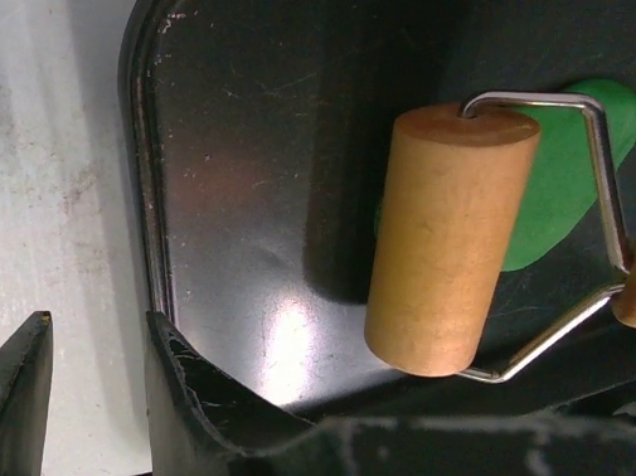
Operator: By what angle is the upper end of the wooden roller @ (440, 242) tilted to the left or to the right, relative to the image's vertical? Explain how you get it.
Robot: Ends: upper (463, 104); lower (418, 374)
Result: 9° right
